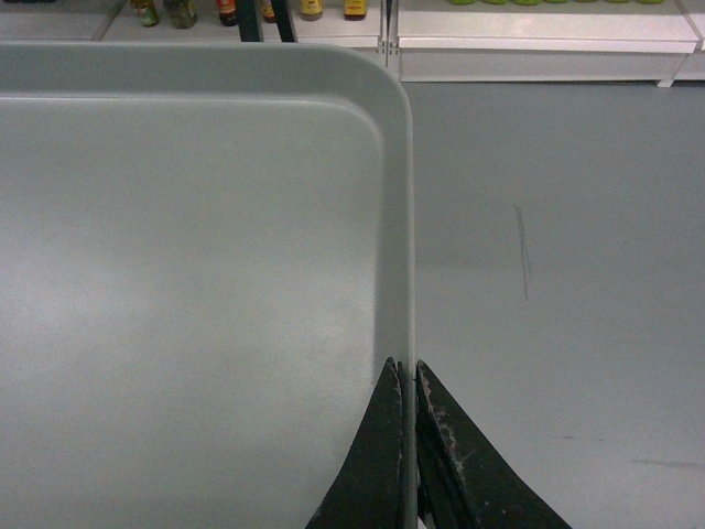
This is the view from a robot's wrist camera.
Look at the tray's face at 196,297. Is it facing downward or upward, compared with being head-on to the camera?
Upward.
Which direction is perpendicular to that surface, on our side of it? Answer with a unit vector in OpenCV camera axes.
(-0.02, -0.49, -0.87)
